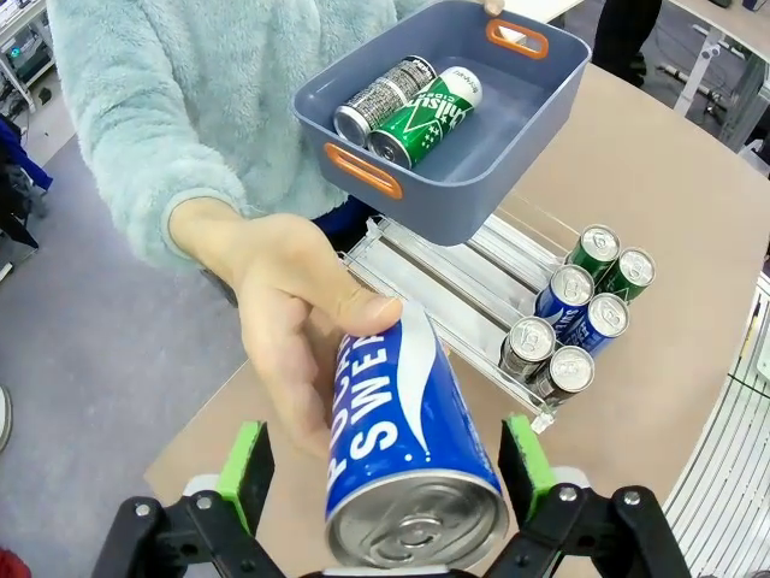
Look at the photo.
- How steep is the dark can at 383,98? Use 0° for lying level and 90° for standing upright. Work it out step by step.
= Ends: right 429,62; left 339,135
Axis, left to right (right, down, forward): x=0.63, y=-0.72, z=0.29
Up: x=-0.08, y=-0.41, z=-0.91
Result: 1°.
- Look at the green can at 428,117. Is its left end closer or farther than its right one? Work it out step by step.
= Ends: left 382,161; right 474,75
Axis, right to left (right, down, forward): x=-0.63, y=0.73, z=-0.25
Result: Closer.
